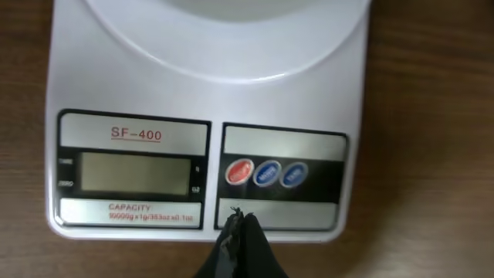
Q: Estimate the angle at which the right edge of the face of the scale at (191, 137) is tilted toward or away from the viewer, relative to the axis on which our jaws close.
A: 9° away
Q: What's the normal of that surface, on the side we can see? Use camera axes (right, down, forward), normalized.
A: x=0.15, y=0.10, z=-0.98
